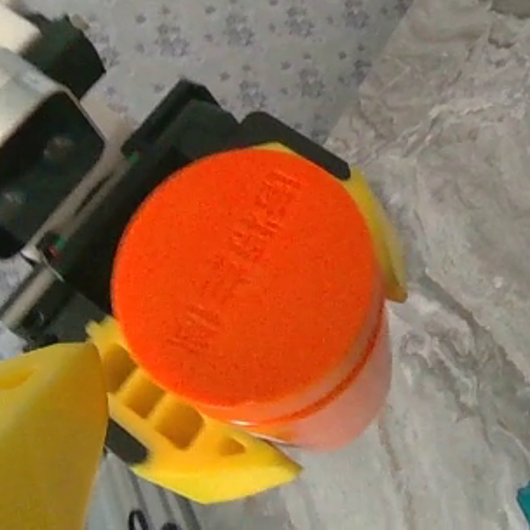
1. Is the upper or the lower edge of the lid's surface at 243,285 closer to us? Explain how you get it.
Normal (right, down, forward): x=-0.14, y=-0.27, z=-0.95
Result: lower
